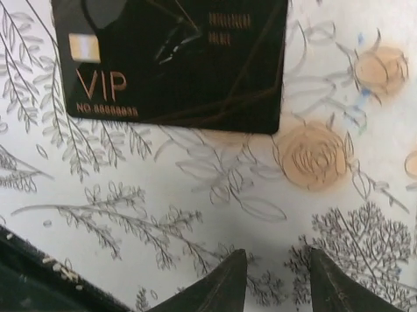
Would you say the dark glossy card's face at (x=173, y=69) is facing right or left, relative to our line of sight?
left
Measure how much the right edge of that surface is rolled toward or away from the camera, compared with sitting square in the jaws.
toward the camera by 4 degrees
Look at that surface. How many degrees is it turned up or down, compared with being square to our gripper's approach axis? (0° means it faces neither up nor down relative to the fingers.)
up by 29 degrees
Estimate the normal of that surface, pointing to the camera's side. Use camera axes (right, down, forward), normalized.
[-0.26, 0.20, -0.94]
